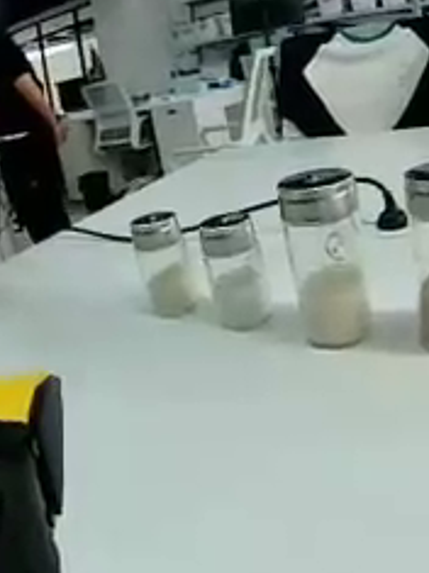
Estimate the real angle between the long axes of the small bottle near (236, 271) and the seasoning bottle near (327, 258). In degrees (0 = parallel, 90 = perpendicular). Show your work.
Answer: Ends: upper (225, 213); lower (247, 329)
Axis, lower to upper (right, down, forward): x=-0.18, y=-0.90, z=-0.39
Other ends: upper (312, 170); lower (342, 347)
Other axis, lower to upper: x=-0.22, y=-0.90, z=-0.38
Result: 2°
